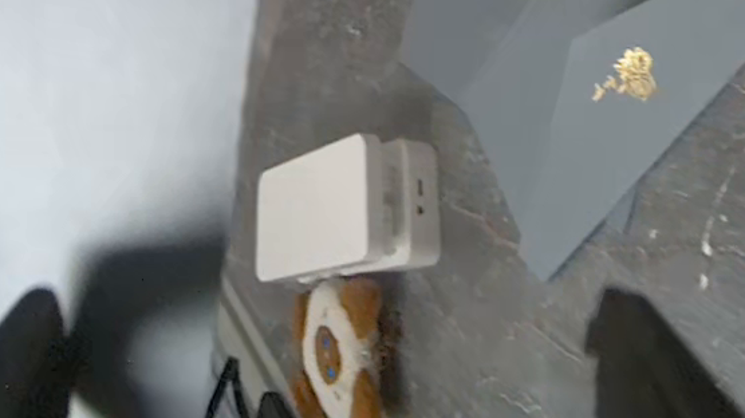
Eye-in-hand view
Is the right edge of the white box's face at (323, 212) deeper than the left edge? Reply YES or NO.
NO
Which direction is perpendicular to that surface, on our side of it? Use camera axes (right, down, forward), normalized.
[-0.82, -0.02, -0.57]
